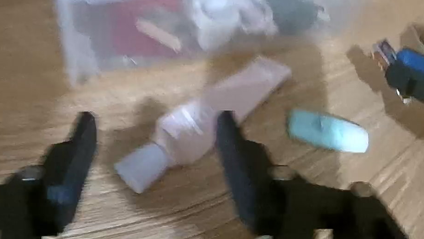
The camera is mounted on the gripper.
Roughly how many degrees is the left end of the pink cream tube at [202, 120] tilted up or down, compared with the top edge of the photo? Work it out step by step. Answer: Ends: left [122, 179]; right [278, 56]
Result: 38° down.
